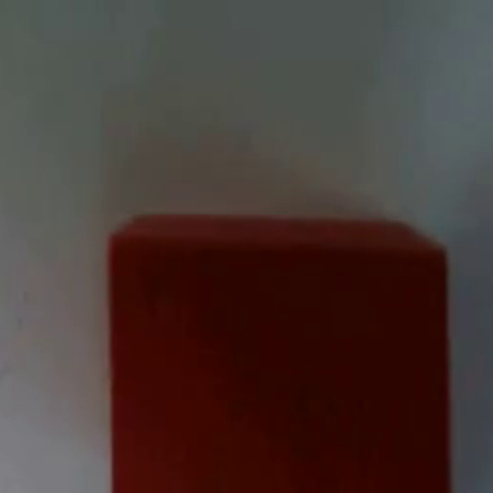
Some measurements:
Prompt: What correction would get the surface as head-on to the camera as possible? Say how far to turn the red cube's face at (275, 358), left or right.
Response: turn it left by 2°

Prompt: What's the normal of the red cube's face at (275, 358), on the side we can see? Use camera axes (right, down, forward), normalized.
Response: (0.01, 0.04, -1.00)

